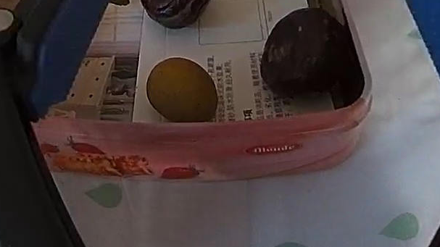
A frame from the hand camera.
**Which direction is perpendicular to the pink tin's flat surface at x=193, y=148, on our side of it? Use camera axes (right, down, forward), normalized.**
[0.03, 0.88, -0.47]

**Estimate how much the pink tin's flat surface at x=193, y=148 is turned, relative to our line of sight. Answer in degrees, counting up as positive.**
-65

